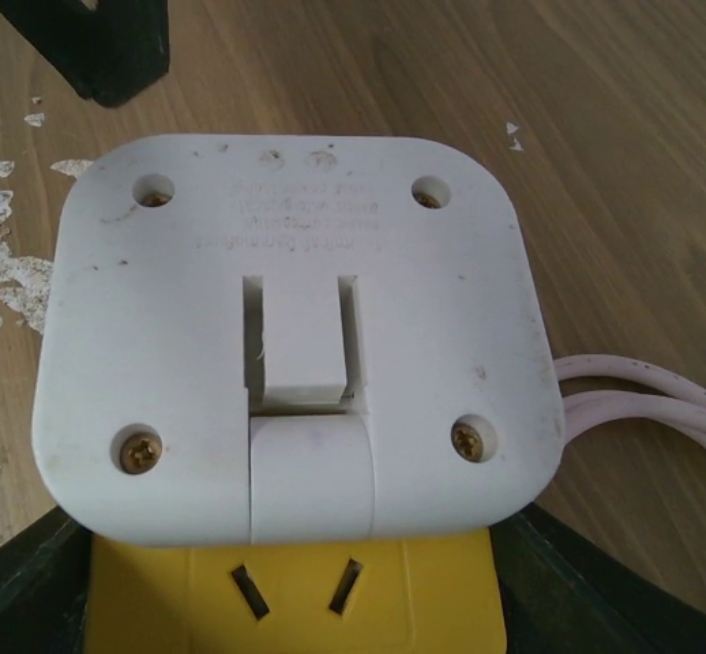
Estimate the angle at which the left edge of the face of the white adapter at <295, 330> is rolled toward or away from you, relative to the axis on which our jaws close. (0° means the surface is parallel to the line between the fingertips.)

toward me by 5°

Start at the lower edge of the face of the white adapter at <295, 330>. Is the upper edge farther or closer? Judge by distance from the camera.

farther

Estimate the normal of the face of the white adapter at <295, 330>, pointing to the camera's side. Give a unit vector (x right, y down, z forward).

[0.18, -0.37, -0.91]

